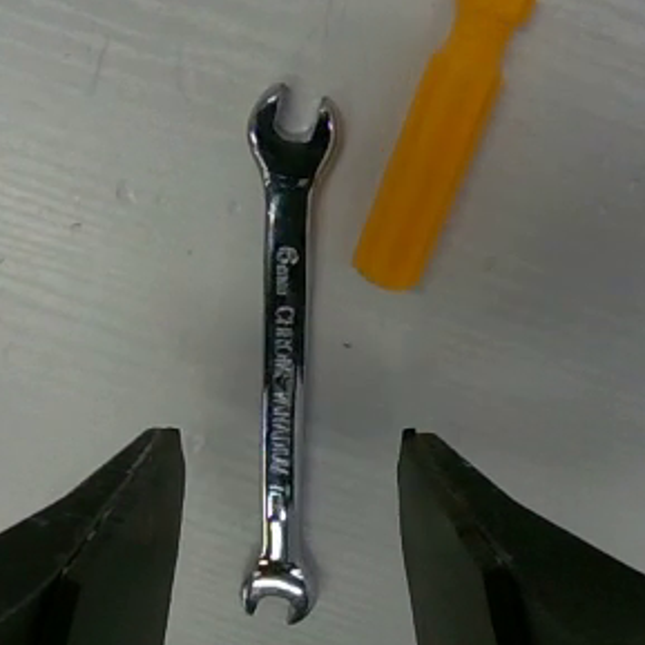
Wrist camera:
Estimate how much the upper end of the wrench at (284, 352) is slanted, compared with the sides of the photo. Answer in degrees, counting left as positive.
-2

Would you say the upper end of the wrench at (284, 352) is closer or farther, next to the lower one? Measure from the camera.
Closer

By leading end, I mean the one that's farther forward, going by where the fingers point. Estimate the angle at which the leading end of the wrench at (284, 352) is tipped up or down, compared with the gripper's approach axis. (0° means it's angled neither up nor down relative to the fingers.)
67 degrees up

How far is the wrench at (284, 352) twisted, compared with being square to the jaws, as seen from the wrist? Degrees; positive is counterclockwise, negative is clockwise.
-3

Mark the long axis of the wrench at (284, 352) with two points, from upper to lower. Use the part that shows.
(293, 86) and (276, 623)

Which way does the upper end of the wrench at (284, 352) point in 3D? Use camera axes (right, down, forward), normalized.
(0.05, -0.90, -0.44)

